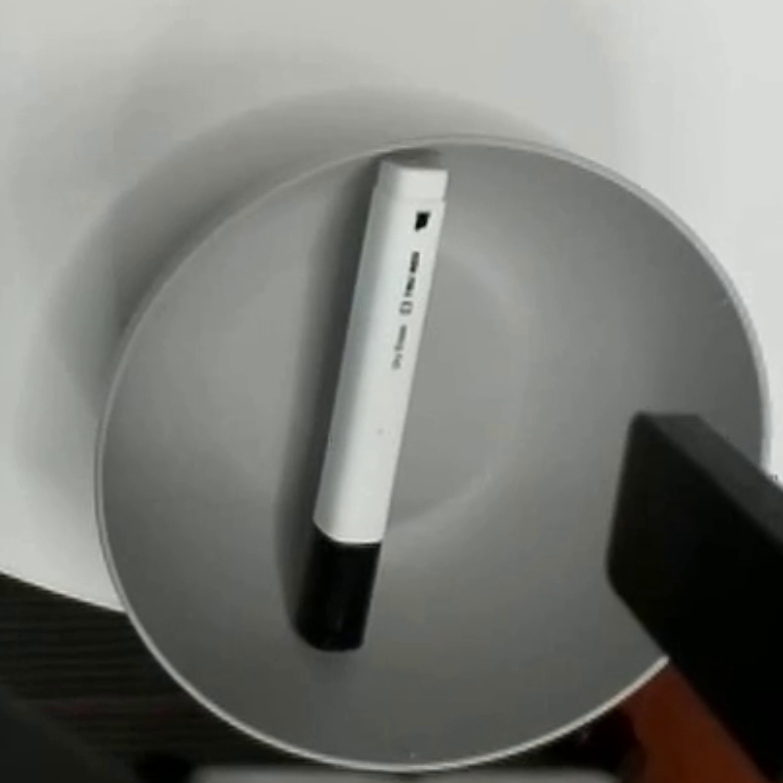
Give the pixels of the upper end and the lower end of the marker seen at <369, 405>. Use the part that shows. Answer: <414, 163> and <324, 649>
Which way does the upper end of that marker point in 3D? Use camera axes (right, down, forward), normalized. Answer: [0.17, -0.91, -0.37]
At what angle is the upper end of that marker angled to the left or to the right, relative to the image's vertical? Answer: 10 degrees right
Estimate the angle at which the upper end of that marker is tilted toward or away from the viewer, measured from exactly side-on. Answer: 23 degrees toward
